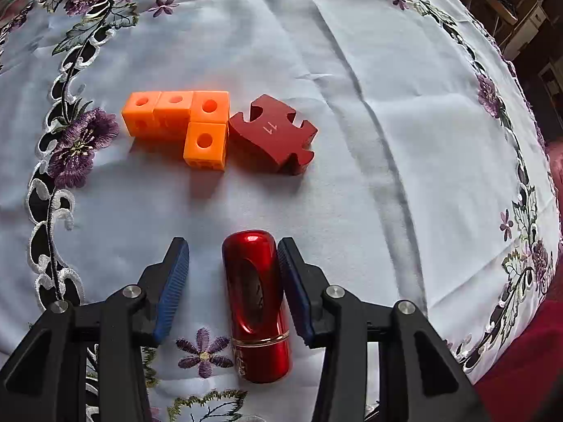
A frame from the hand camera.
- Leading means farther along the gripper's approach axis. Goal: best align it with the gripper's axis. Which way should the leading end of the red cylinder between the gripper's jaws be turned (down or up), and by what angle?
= Turn it 52° down
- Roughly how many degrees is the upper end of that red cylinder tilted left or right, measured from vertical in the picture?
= 5° left
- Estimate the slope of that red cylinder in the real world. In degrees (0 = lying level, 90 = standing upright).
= 6°
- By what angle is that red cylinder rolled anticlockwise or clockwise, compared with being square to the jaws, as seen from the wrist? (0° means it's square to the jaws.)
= 6° anticlockwise
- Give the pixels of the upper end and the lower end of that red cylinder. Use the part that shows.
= (x=249, y=230) and (x=264, y=383)
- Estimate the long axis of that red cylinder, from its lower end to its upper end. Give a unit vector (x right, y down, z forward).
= (-0.15, -0.96, 0.23)
